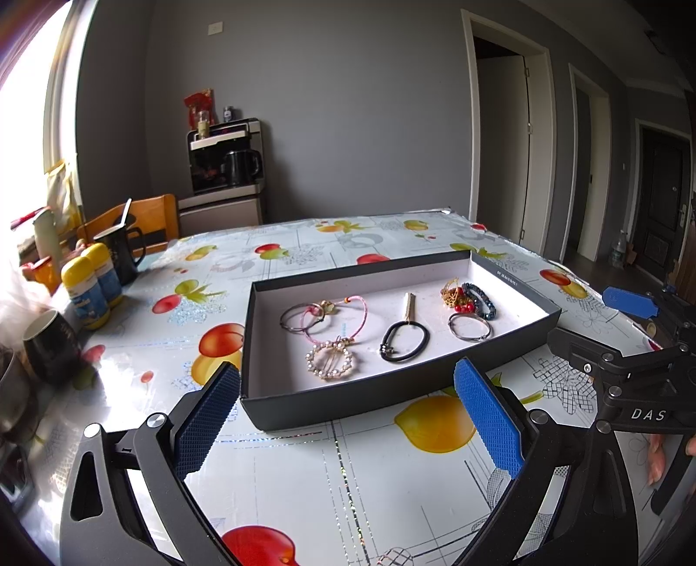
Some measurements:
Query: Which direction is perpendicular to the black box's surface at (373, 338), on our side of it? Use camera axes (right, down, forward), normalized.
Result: x=-0.05, y=-0.88, z=-0.48
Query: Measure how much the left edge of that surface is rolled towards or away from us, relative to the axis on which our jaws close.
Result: away by 4 deg
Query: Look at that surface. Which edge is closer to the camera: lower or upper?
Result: lower
